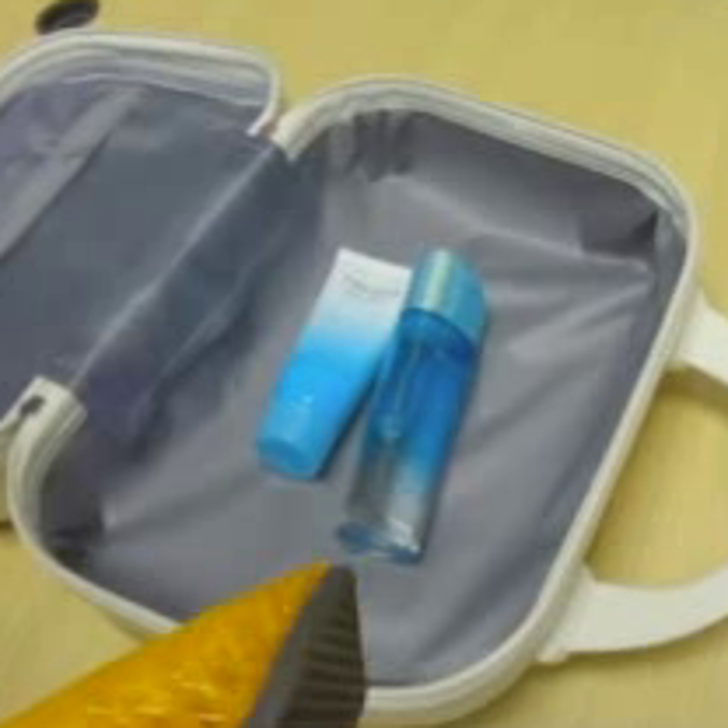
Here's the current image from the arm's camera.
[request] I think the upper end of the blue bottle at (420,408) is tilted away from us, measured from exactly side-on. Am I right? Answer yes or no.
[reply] Yes
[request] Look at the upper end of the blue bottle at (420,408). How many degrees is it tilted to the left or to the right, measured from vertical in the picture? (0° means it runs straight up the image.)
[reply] To the right by 14°
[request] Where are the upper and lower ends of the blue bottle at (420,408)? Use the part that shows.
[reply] (460,254) and (382,562)
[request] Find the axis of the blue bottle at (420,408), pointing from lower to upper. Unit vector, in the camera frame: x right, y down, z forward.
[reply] (0.23, -0.84, 0.49)
